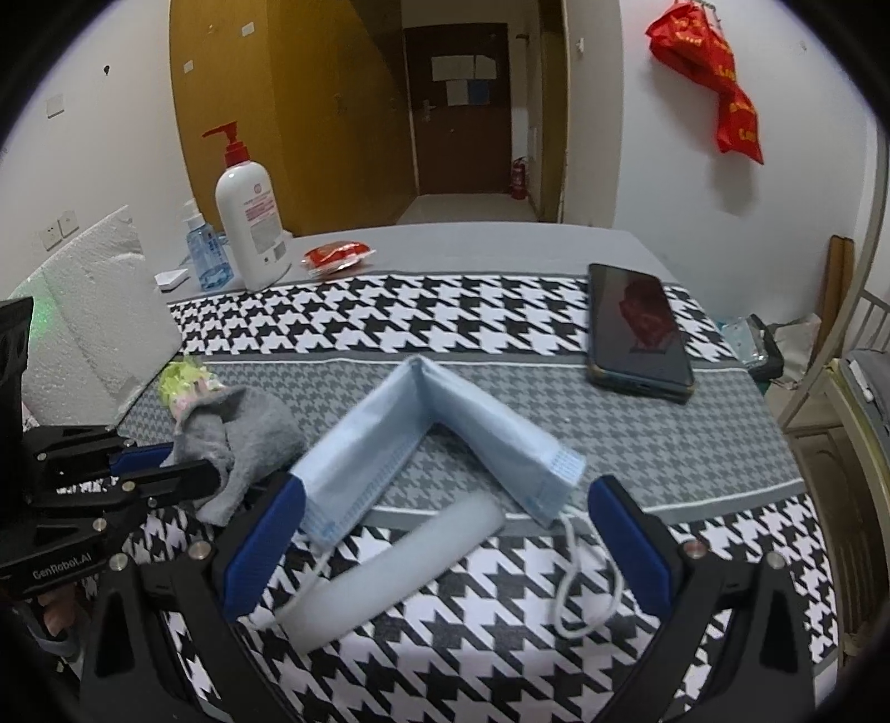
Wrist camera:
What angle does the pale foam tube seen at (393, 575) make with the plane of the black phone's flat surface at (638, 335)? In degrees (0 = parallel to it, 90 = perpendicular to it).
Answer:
0°
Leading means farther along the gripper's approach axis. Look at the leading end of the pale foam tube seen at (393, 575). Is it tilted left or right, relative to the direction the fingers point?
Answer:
right
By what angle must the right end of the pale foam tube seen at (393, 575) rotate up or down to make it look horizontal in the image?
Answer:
turn it down by 33°
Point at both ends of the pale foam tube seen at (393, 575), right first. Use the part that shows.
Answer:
(496, 500) and (285, 637)
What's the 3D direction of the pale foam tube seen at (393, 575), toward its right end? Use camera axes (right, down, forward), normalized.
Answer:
[0.79, -0.45, 0.42]
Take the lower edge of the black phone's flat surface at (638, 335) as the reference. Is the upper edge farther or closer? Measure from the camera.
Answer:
farther
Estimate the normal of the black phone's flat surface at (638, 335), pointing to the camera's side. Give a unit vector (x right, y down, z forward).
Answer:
[-0.08, -0.75, -0.66]
